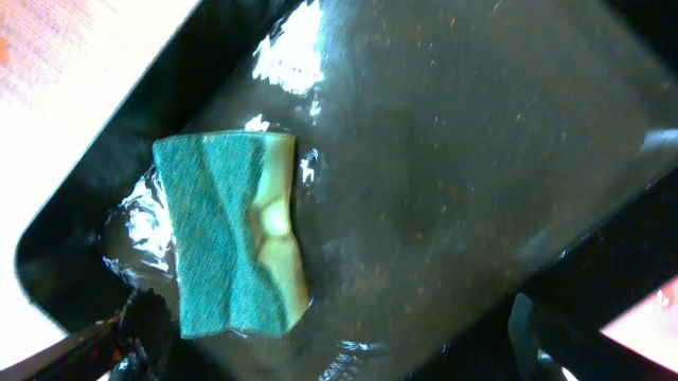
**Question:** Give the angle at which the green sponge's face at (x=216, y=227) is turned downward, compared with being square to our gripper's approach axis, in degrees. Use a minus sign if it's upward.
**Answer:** -15

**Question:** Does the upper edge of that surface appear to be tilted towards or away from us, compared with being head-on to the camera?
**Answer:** towards

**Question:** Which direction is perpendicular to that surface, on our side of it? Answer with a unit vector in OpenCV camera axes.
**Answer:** x=-0.03, y=0.19, z=-0.98

